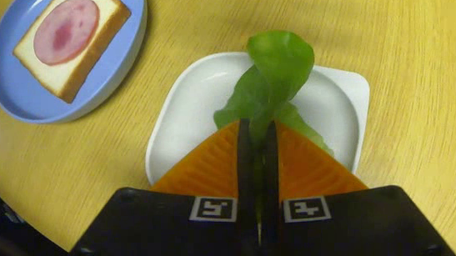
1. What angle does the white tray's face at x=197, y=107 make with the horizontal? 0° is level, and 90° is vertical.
1 degree
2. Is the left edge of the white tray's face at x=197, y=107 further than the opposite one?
yes
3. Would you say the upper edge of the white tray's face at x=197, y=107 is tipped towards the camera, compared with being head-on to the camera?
no
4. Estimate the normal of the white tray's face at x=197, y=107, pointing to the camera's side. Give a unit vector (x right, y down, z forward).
[-0.14, -0.10, -0.98]
